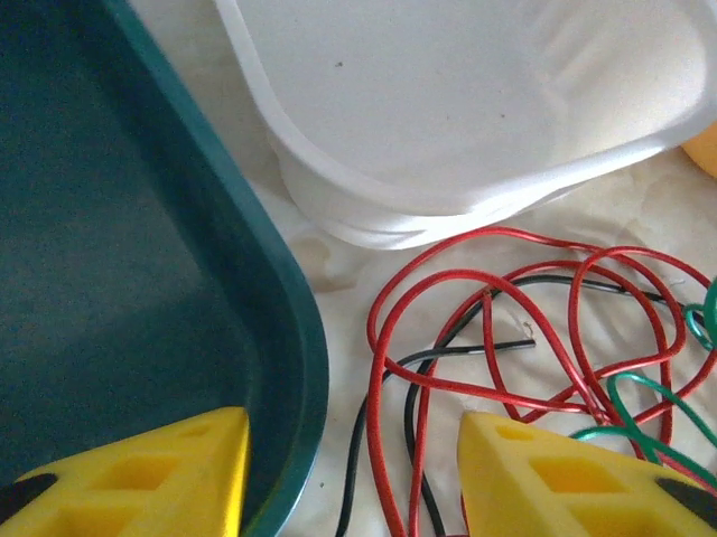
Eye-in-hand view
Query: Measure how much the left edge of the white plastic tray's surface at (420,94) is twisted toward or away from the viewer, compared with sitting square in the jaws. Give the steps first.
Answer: Normal (right, down, forward): x=0.15, y=-0.29, z=-0.94
Line between the fingertips: x=1.00, y=0.01, z=0.01
Result: 8° toward.
